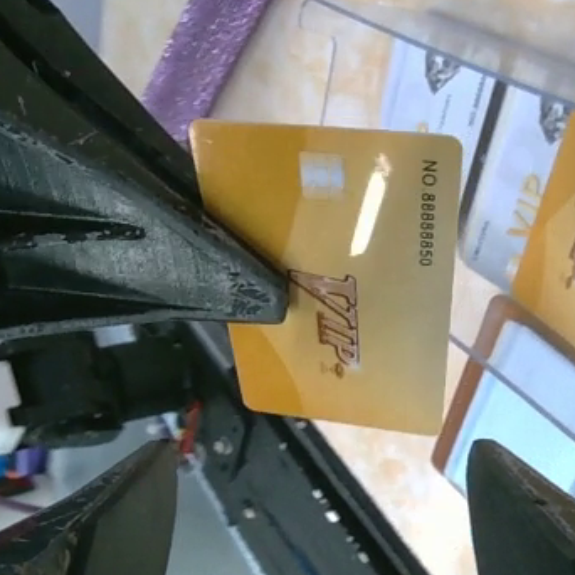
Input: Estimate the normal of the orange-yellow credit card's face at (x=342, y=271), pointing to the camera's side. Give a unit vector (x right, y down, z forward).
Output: x=-0.24, y=0.54, z=-0.81
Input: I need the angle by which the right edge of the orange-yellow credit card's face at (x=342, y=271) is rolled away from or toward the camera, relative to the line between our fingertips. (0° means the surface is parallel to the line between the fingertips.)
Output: Toward the camera by 11°
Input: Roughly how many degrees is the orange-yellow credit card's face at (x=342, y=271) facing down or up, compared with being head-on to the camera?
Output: Down by 32°
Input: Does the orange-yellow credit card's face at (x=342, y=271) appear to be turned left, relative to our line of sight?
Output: Yes
